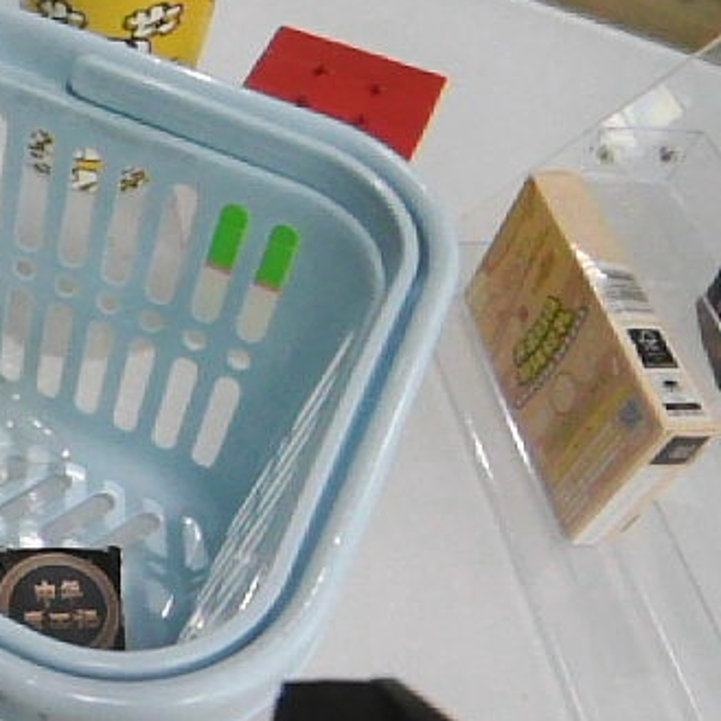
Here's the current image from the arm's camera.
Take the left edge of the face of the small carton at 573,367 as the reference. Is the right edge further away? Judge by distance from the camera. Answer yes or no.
No
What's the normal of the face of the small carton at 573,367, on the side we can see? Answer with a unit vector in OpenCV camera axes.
[-0.92, -0.02, -0.40]
